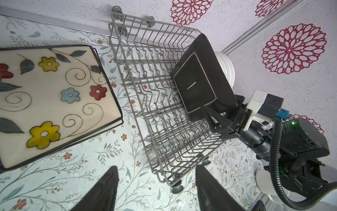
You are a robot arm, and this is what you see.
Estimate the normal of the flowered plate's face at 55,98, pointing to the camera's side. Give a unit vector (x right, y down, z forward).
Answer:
x=0.54, y=-0.34, z=-0.77
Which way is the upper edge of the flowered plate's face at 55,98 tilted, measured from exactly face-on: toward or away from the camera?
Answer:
Away.
